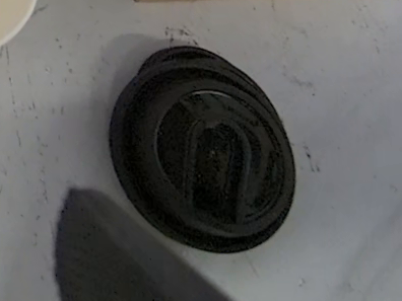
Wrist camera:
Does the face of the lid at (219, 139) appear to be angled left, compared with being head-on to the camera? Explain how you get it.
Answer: Normal (right, down, forward): x=0.50, y=0.00, z=-0.86
Result: no
